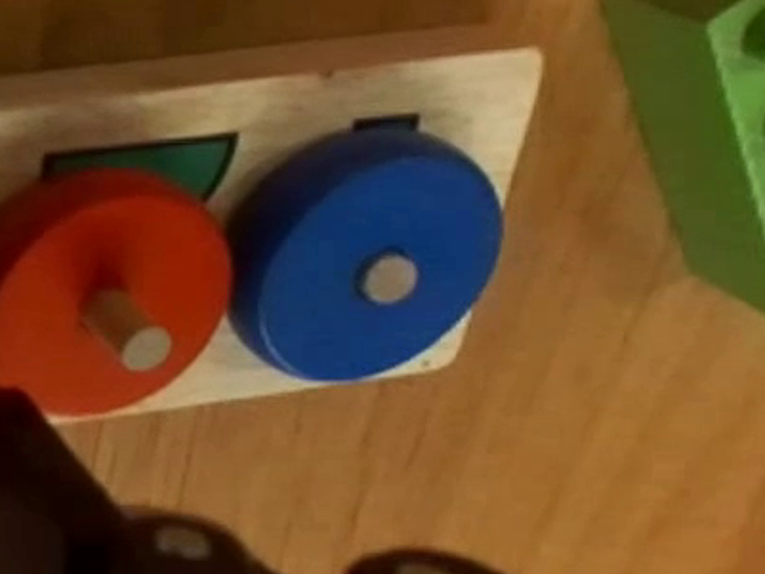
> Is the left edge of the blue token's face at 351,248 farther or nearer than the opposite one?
nearer
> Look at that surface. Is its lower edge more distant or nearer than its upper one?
more distant
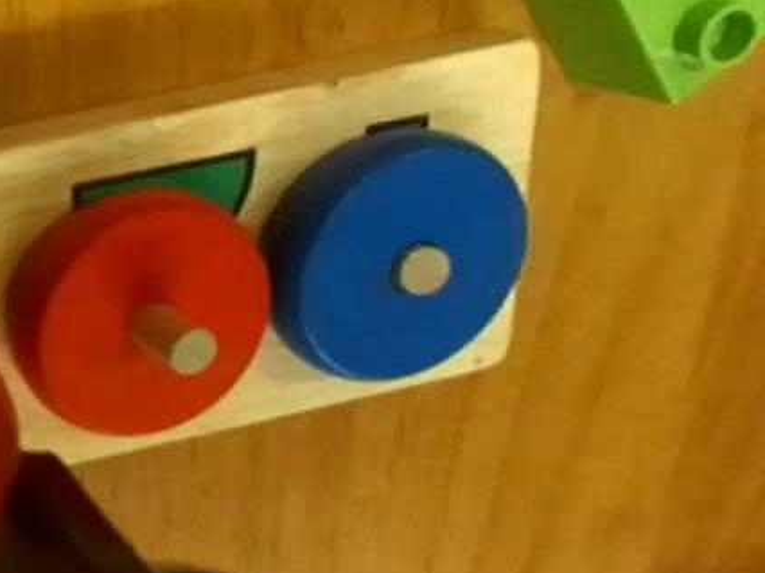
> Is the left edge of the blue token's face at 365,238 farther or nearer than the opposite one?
nearer
